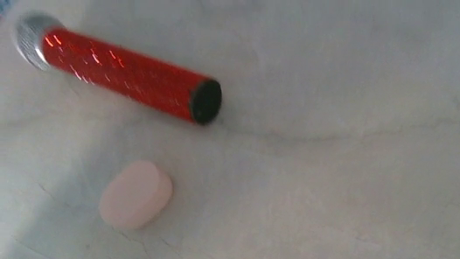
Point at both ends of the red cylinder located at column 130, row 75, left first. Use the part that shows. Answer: column 12, row 32 and column 221, row 107
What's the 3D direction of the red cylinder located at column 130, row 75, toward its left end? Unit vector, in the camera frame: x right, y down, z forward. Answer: x=-0.80, y=-0.29, z=0.52
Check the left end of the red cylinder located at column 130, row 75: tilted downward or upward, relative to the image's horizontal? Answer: up
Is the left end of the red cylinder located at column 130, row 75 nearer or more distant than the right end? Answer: more distant
